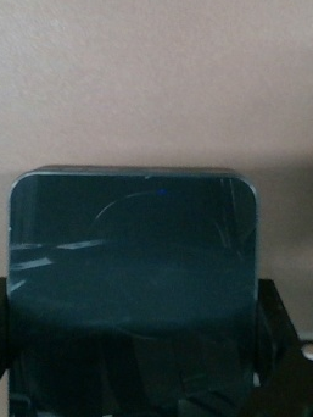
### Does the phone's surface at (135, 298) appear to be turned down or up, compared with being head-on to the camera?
Down.

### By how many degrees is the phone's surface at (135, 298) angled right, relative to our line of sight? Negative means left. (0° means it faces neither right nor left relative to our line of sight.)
-3

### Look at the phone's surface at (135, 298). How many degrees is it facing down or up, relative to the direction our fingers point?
Up by 6 degrees.

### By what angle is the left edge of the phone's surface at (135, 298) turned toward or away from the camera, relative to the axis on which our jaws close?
Toward the camera by 1 degree.

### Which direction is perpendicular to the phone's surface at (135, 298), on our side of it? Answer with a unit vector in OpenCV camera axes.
(0.00, 0.18, -0.98)

